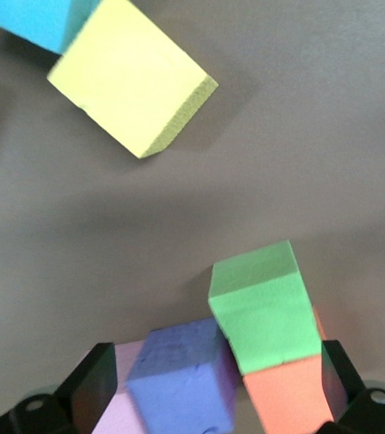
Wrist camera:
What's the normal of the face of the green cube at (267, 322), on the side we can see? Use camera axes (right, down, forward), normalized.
x=-0.16, y=0.26, z=-0.95

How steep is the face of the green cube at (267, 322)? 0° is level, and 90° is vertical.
1°

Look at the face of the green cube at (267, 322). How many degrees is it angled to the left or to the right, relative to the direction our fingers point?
left by 2°

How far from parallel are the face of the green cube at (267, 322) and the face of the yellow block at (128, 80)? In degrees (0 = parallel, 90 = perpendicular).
1°

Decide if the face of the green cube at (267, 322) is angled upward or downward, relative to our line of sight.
down

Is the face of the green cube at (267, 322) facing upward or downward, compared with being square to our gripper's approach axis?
down

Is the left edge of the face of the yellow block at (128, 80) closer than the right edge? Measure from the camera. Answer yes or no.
no

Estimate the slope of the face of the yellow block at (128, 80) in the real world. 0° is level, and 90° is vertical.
1°

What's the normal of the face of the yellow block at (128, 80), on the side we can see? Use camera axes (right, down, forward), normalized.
x=-0.17, y=0.26, z=-0.95

